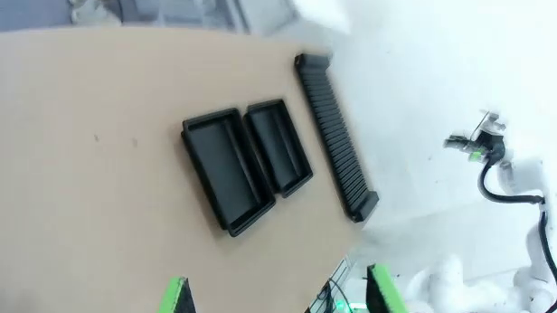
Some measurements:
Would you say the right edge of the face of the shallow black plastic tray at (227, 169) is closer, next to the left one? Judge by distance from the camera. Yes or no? no
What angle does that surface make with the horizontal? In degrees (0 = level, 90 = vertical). 1°
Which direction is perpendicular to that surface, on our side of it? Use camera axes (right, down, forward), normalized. x=0.78, y=-0.27, z=-0.56
